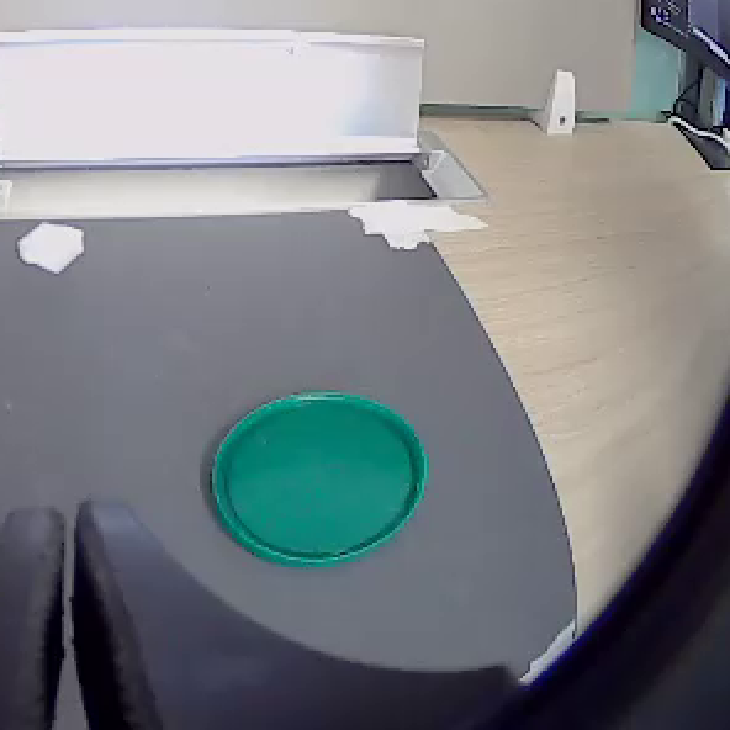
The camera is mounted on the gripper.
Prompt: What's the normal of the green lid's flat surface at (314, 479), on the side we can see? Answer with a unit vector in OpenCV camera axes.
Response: x=0.21, y=-0.70, z=-0.69

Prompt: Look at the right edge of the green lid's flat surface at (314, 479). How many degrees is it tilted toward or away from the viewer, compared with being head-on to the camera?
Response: away from the viewer by 13 degrees

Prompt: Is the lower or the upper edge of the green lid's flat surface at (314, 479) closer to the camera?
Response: the lower edge

